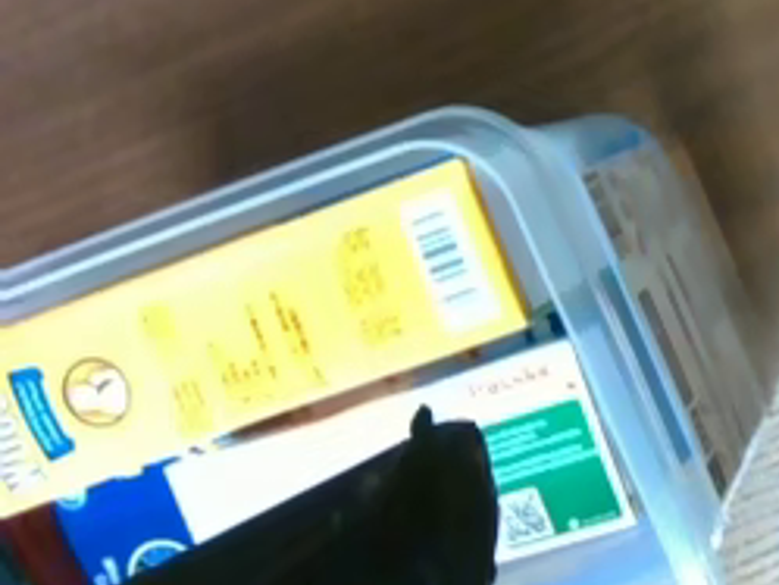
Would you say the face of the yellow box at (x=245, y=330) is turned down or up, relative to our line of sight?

down

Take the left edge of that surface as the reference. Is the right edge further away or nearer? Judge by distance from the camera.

nearer

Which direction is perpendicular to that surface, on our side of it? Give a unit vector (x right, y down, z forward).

x=-0.52, y=0.28, z=-0.80

